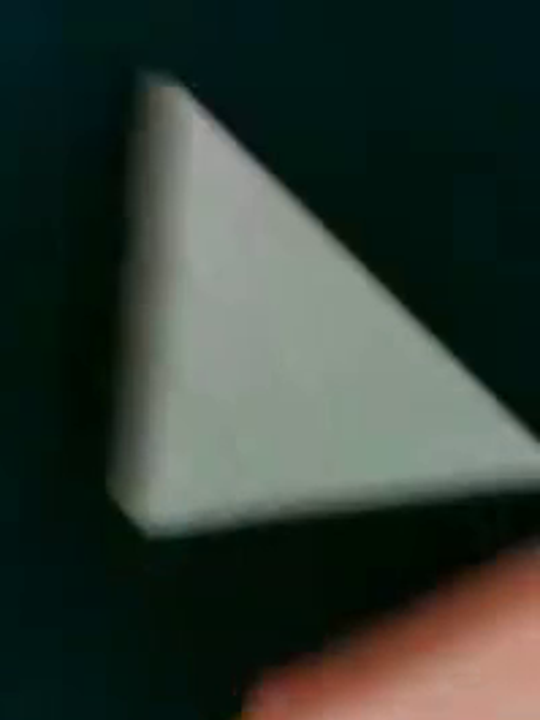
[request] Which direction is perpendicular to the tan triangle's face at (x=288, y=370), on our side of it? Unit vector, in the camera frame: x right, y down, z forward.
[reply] [0.38, 0.40, -0.84]
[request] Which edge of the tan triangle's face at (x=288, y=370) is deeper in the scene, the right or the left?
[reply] the right edge
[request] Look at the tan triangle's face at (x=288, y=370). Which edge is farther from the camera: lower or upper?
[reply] the lower edge
